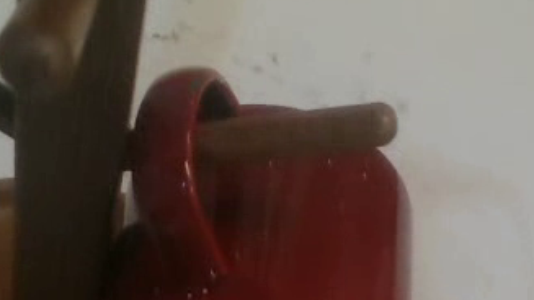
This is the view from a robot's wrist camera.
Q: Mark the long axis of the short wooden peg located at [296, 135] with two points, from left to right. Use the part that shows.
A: [196, 145] and [396, 124]
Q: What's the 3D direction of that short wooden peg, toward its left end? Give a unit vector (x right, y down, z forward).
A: [-0.92, 0.09, 0.37]
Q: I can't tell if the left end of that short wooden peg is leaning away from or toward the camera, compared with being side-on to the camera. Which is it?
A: away from the camera
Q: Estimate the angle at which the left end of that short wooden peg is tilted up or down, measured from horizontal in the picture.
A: 6° down
